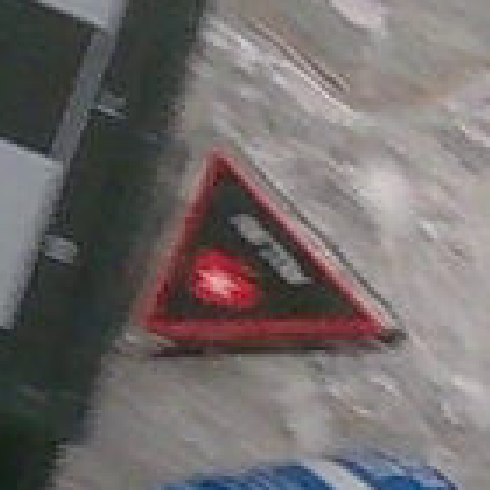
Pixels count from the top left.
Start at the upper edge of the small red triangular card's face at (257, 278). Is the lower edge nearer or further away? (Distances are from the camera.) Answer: Nearer.
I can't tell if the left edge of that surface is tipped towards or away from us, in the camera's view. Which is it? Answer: Towards.
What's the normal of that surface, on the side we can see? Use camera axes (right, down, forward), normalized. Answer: (0.35, -0.58, -0.74)
